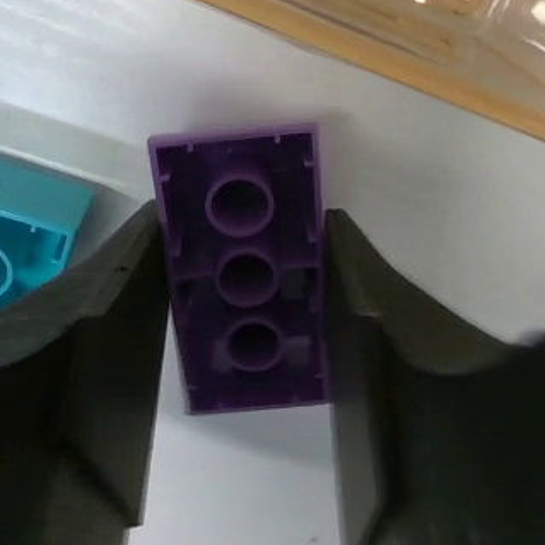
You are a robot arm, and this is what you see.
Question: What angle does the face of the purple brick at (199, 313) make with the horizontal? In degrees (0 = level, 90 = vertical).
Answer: 7 degrees

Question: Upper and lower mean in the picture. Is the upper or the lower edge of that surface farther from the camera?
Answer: The lower edge

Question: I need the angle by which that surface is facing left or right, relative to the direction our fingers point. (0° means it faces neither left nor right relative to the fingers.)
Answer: 4 degrees right

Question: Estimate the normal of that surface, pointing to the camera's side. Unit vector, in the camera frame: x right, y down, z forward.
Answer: x=0.04, y=0.41, z=-0.91

